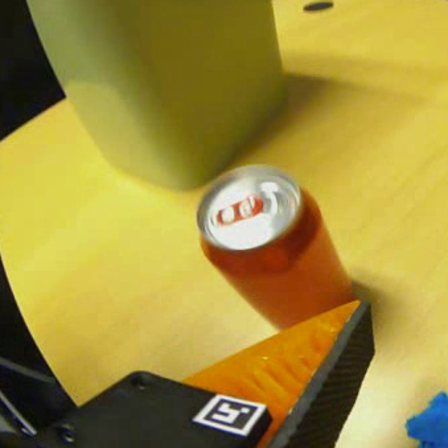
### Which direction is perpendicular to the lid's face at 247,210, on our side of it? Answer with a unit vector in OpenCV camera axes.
x=-0.43, y=-0.46, z=-0.78

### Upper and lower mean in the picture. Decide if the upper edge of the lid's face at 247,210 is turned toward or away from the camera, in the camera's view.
away from the camera

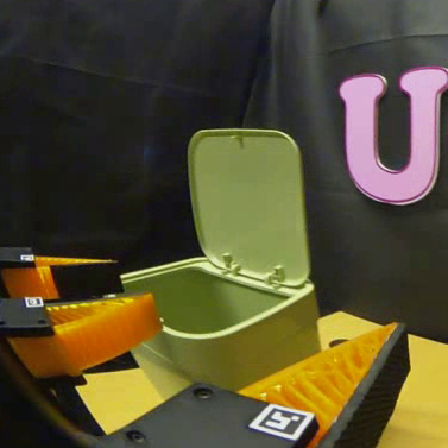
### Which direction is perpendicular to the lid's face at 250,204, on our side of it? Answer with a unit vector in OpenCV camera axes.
x=-0.72, y=0.24, z=-0.65

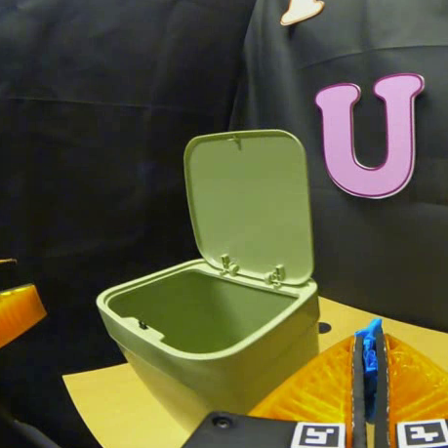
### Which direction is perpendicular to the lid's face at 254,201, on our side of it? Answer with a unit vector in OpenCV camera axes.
x=-0.66, y=0.27, z=-0.70

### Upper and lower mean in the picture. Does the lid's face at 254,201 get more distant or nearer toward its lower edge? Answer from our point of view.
more distant

